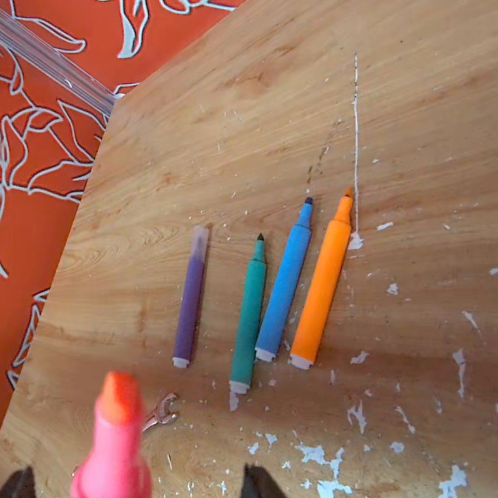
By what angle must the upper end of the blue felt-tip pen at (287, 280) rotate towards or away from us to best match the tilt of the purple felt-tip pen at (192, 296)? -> turn it 11 deg away from us
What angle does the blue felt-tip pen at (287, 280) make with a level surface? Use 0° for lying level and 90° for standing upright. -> 1 deg
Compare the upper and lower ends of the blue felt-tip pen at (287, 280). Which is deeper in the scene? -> upper
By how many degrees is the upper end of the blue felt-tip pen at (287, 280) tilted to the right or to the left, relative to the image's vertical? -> 17 deg right
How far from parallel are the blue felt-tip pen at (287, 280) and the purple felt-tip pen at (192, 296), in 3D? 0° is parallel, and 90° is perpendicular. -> 17 deg
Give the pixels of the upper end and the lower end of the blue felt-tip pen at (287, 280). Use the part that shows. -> (311, 198) and (263, 360)
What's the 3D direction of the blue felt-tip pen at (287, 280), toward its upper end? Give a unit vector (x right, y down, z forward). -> x=0.30, y=-0.91, z=0.28
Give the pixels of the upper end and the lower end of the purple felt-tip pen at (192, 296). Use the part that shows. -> (202, 226) and (181, 368)
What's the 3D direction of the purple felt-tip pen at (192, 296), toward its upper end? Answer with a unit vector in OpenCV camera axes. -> x=0.08, y=-0.87, z=0.48
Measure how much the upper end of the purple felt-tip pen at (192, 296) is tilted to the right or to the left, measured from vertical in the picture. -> 8 deg right
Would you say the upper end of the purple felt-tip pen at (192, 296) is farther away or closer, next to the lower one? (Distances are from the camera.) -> farther away
